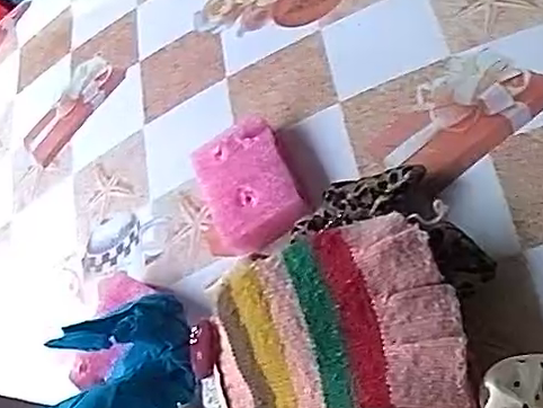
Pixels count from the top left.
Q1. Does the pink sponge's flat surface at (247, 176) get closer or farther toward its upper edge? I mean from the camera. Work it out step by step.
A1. Normal (right, down, forward): (-0.42, -0.40, -0.82)
Result: Farther

